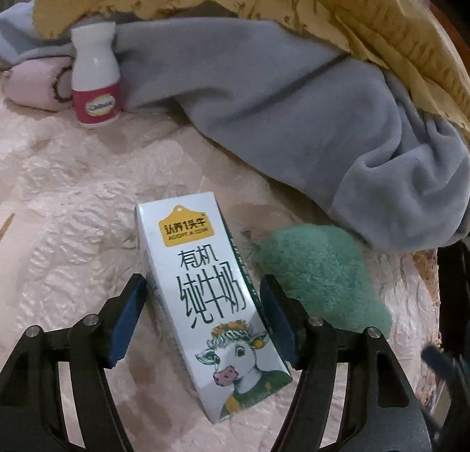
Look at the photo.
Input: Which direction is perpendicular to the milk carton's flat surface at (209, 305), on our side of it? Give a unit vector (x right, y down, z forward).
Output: [0.32, -0.45, -0.83]
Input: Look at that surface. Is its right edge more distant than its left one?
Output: Yes
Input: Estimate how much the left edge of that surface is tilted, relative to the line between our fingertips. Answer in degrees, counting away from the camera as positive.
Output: -10
